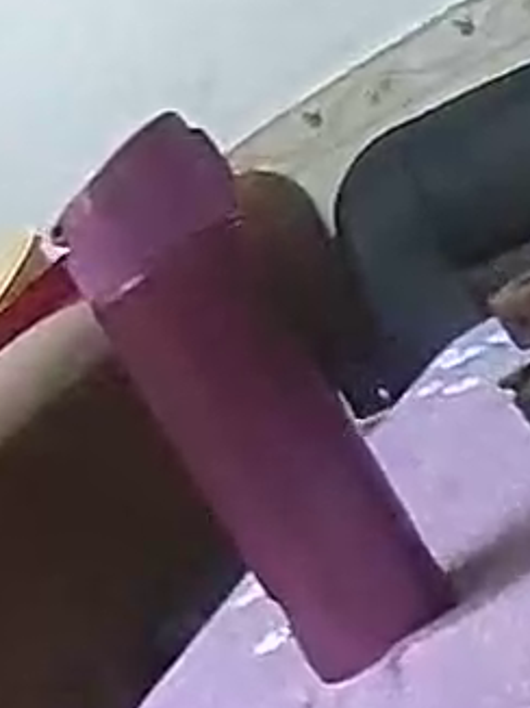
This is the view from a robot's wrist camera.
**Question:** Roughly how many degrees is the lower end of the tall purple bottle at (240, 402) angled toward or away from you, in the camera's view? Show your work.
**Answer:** Ends: lower (388, 653); upper (101, 151)
Axis, upper to lower (right, down, forward): (0.50, 0.86, 0.03)
Result: 3 deg away.

